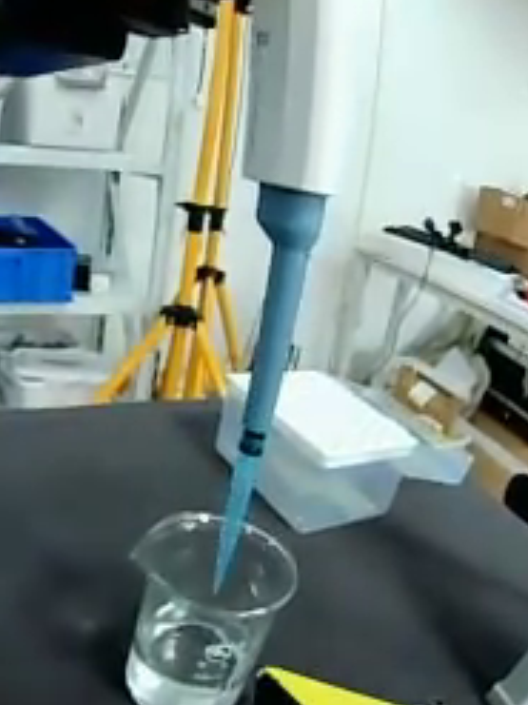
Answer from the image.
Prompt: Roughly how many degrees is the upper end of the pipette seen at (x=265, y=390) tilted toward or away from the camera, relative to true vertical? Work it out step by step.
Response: Ends: upper (x=299, y=190); lower (x=215, y=588)
Axis, lower to upper (right, down, forward): [0.19, -0.92, -0.33]
Up: [0.22, -0.93, -0.30]
Result: 2° toward the camera

